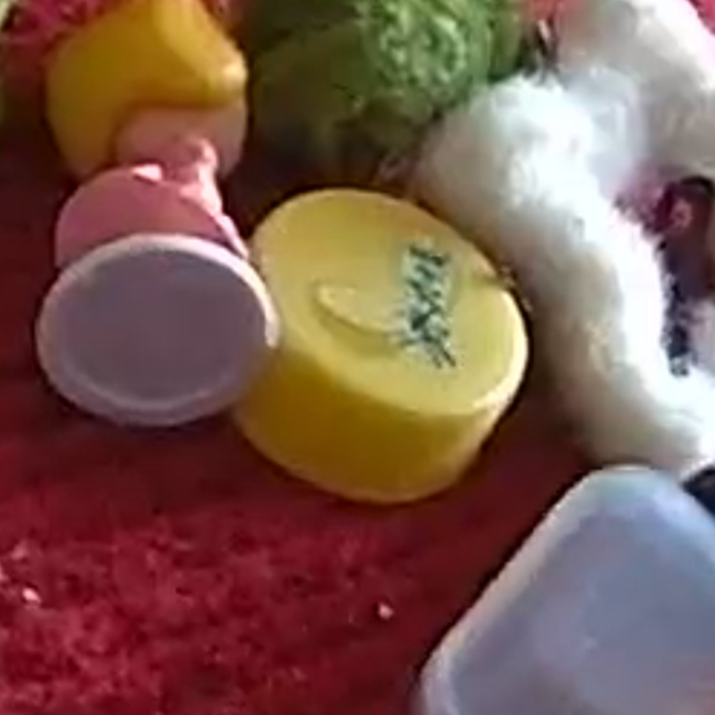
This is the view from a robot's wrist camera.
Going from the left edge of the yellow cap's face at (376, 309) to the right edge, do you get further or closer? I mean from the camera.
further

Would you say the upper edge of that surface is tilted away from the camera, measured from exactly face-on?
yes

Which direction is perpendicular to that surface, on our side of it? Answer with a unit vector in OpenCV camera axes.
(0.38, -0.63, -0.68)

